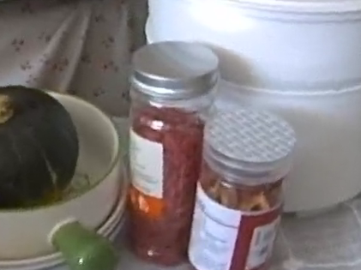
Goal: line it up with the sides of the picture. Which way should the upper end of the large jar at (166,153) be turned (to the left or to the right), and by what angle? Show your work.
Ends: upper (174,41); lower (152,264)
Result: turn it left by 6 deg

